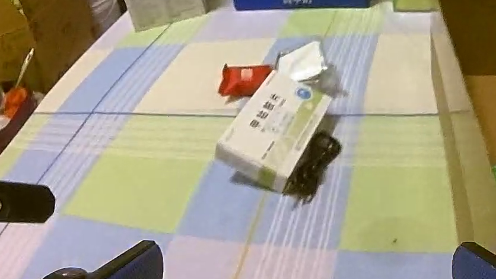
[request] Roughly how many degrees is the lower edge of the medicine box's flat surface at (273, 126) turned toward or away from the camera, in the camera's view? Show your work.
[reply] Normal (right, down, forward): [0.15, -0.63, -0.76]
Result: toward by 41°
